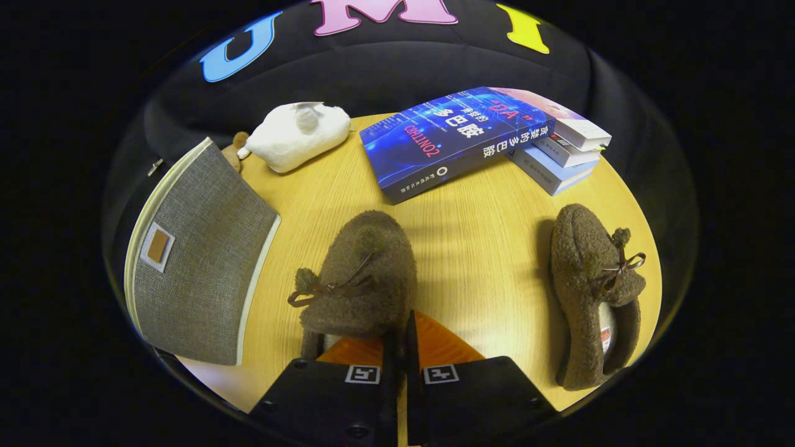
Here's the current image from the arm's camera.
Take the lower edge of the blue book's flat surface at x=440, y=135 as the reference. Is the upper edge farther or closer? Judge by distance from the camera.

farther

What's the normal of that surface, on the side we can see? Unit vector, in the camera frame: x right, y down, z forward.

x=-0.37, y=-0.43, z=-0.82

